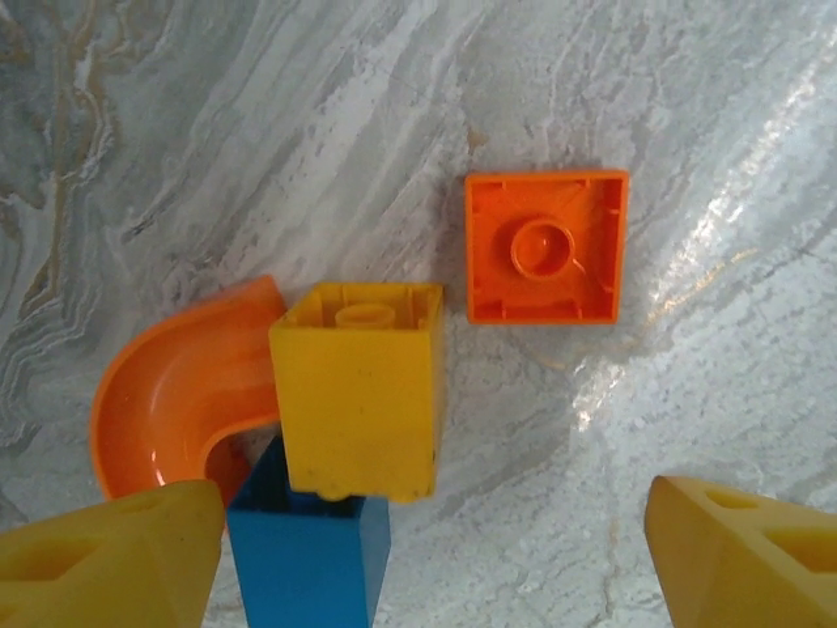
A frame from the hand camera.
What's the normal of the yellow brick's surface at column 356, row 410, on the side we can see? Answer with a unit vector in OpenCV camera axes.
[-0.12, 0.34, -0.93]
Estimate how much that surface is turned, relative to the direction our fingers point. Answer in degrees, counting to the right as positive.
-5
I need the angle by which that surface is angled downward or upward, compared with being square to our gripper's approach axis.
6 degrees up.
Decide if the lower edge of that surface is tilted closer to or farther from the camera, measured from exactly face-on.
Farther.
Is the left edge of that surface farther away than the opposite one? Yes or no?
Yes.
